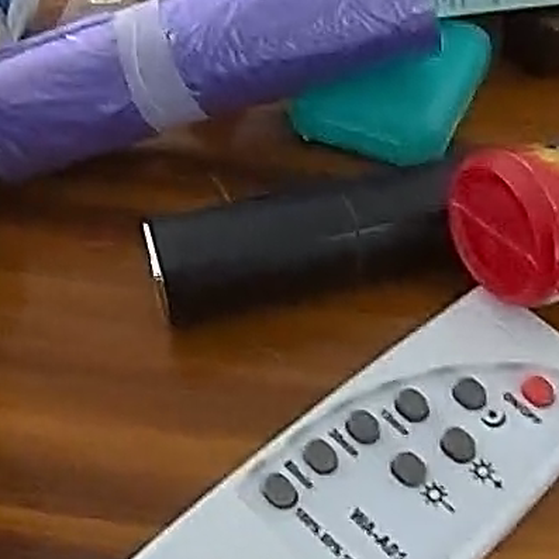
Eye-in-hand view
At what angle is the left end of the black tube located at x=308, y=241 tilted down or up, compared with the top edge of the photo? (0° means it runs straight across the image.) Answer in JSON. {"direction": "down", "degrees": 13}
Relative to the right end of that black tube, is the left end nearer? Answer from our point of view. yes
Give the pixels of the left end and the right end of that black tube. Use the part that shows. x=150, y=277 and x=466, y=206
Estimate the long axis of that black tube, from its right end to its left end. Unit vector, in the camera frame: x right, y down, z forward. (-0.96, 0.22, -0.17)
